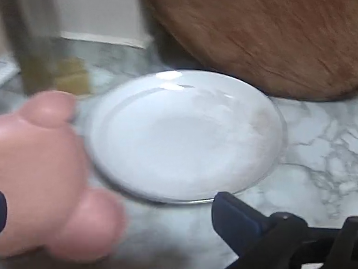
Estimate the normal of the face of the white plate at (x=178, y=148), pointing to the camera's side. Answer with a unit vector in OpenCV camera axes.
[-0.01, -0.76, -0.65]
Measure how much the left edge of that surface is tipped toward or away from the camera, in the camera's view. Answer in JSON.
{"direction": "none", "degrees": 0}
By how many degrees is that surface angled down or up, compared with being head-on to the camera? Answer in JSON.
{"direction": "up", "degrees": 47}
